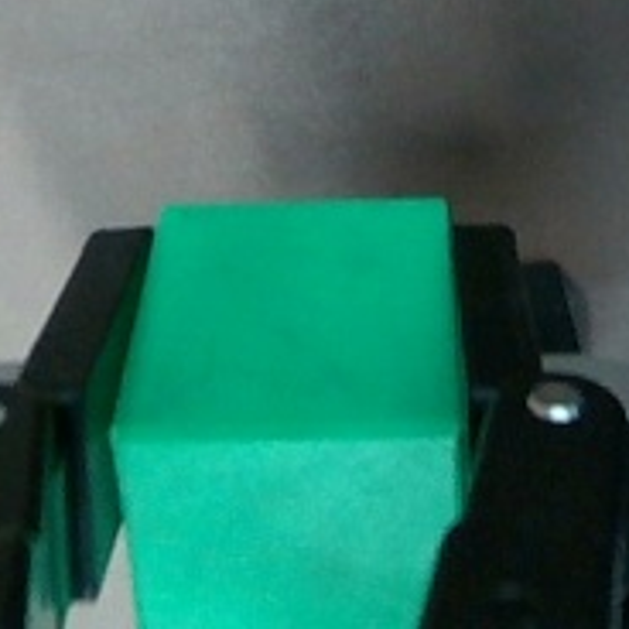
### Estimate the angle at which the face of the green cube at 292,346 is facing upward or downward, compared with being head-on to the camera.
up by 45 degrees

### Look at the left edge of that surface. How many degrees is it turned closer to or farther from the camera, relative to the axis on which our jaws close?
farther by 1 degree

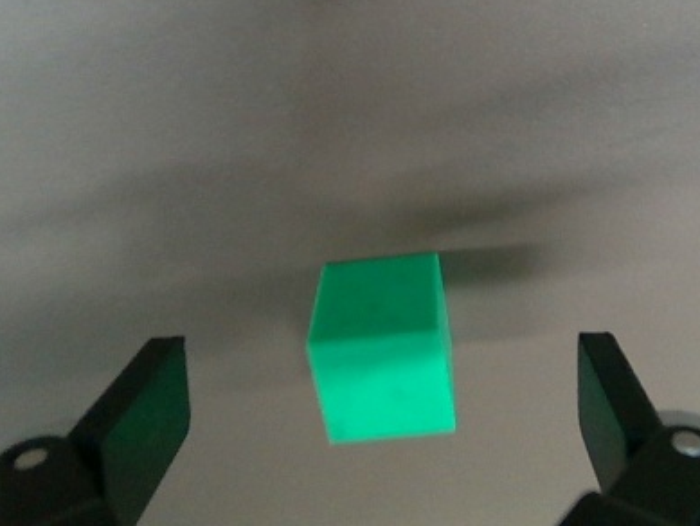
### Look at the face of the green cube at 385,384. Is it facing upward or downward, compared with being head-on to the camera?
down

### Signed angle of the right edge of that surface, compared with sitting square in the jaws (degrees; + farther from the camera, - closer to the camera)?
-4

